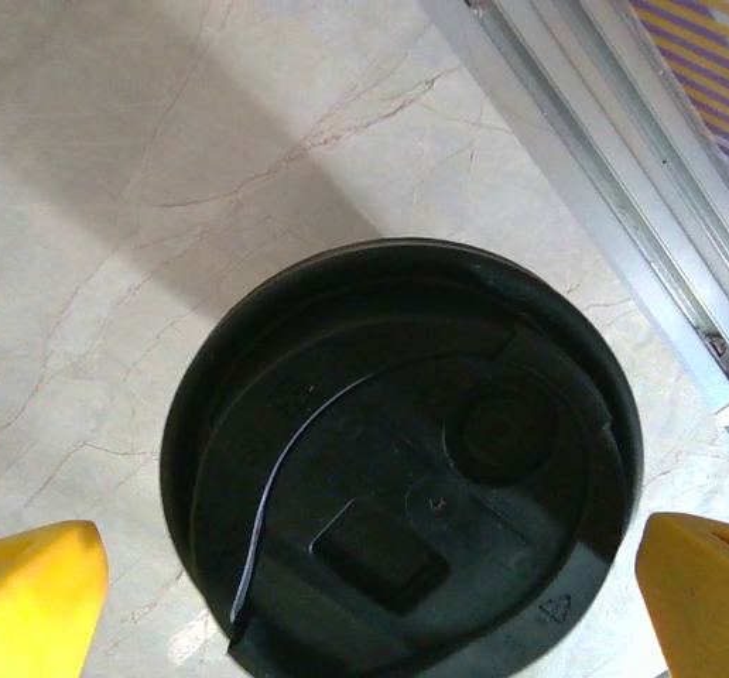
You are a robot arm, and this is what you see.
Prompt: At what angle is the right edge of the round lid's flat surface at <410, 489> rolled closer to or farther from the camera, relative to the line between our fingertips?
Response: farther by 2 degrees

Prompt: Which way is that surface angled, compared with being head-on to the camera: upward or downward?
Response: down

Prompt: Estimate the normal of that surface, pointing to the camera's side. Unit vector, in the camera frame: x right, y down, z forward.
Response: (0.03, 0.26, -0.96)

